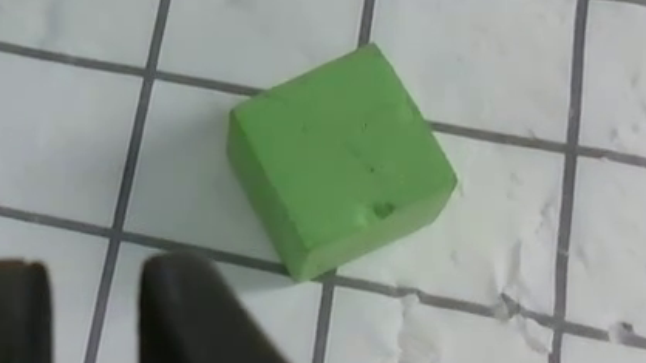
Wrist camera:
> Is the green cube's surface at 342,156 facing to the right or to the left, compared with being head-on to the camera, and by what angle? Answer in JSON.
{"direction": "right", "degrees": 6}
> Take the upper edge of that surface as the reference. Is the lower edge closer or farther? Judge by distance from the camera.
Closer.
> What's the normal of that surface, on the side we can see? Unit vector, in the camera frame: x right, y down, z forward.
x=0.09, y=-0.27, z=-0.96
